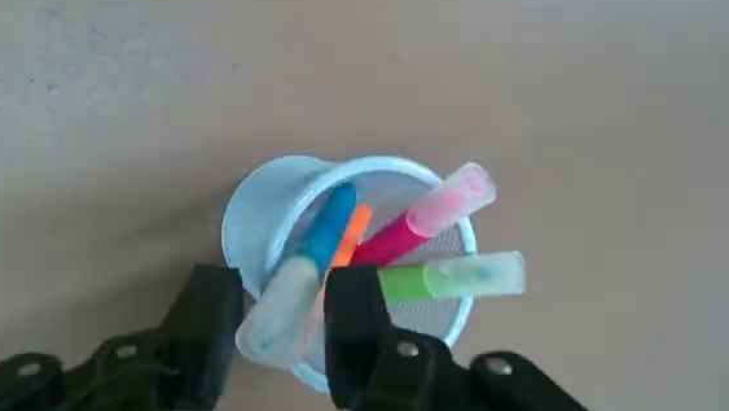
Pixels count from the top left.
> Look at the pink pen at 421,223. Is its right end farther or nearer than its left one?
nearer
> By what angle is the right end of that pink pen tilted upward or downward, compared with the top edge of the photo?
upward by 33 degrees
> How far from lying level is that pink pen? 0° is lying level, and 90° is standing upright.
51 degrees
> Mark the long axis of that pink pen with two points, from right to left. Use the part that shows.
490,178 and 353,267
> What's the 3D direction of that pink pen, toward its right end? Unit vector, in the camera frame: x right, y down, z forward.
[0.62, -0.47, -0.63]
